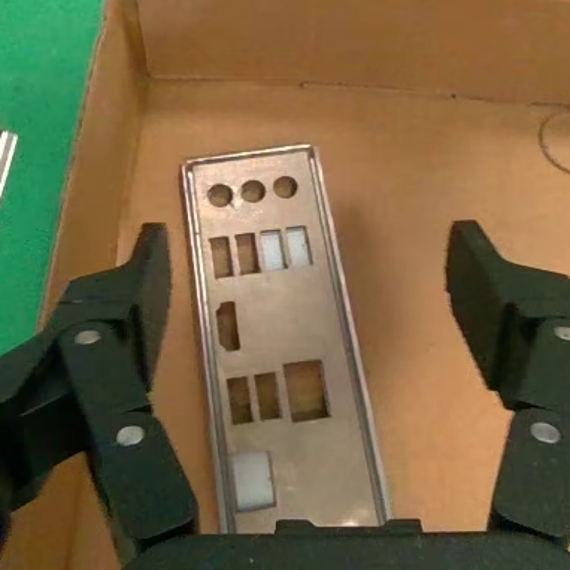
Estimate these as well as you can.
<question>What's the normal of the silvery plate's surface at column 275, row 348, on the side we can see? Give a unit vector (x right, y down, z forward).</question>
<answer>[0.06, -0.27, -0.96]</answer>
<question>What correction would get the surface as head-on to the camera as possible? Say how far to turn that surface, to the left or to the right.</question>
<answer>turn it 3 deg to the left</answer>
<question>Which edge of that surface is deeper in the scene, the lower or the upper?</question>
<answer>the upper edge</answer>
